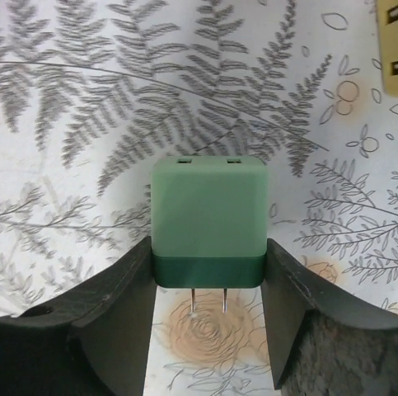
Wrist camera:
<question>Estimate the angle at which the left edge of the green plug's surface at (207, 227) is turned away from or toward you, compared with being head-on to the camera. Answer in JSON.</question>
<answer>{"direction": "away", "degrees": 2}</answer>
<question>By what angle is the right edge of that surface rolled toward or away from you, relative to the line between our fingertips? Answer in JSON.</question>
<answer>{"direction": "toward", "degrees": 1}</answer>
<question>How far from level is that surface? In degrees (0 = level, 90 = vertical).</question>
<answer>2°.</answer>
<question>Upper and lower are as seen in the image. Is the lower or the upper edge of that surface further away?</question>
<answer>Lower.</answer>
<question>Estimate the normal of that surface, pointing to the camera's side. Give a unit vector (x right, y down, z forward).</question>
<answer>[-0.06, 0.26, -0.96]</answer>
